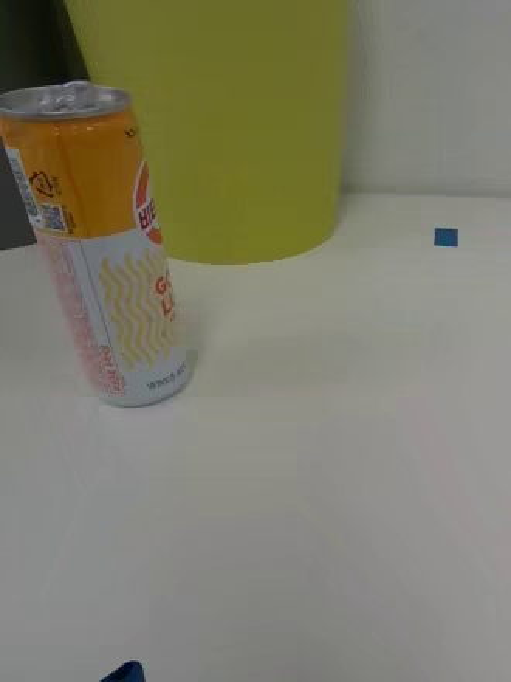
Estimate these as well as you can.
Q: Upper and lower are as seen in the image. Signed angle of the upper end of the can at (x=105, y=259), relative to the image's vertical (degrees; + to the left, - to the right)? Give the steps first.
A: Ends: upper (x=53, y=82); lower (x=147, y=404)
Result: 16
